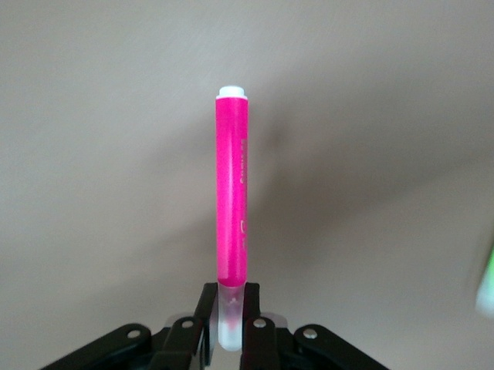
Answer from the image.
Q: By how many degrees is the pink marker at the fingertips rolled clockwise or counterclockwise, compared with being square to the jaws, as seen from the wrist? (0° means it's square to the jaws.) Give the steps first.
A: Ends: lower [231, 350]; upper [232, 86]
Axis, upper to lower (right, down, forward): [-0.02, 0.98, 0.22]
Fingers: [0.01, -0.08, 1.00]
Result: 2° clockwise
